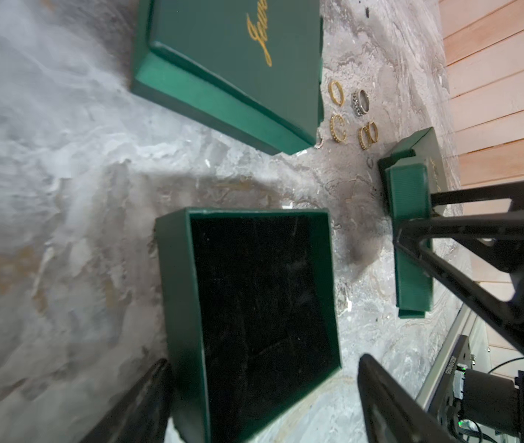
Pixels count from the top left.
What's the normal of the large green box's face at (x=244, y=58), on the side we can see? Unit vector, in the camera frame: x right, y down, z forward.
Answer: (0.65, -0.09, -0.75)
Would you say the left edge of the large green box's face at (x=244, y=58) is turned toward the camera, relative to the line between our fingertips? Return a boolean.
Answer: true
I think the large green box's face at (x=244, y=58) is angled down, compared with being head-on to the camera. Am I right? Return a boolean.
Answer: false
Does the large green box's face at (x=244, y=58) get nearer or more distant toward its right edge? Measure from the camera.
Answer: more distant
